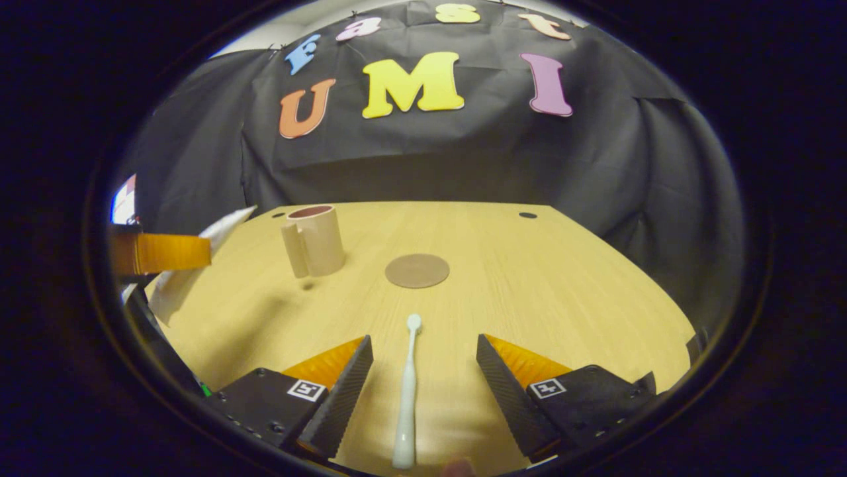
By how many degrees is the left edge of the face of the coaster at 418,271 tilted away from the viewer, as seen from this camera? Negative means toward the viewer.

5

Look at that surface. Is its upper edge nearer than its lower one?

no

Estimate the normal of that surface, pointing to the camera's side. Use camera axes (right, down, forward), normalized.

x=-0.03, y=-0.91, z=-0.41

